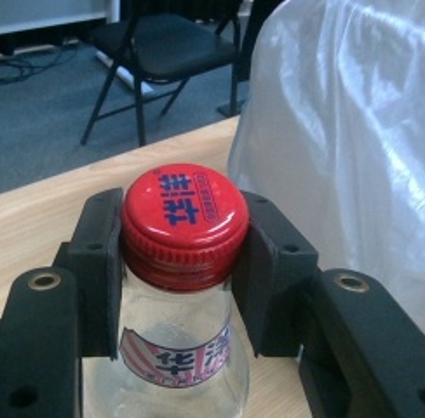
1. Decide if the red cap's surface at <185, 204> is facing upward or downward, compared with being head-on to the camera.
upward
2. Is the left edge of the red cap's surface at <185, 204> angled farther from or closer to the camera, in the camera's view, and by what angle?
closer to the camera by 6 deg
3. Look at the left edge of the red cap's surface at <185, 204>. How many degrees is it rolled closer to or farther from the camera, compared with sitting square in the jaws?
farther from the camera by 1 deg
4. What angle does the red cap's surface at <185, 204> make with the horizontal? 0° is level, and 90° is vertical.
5 deg
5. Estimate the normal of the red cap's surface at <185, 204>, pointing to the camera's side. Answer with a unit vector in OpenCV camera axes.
x=0.11, y=-0.74, z=-0.66
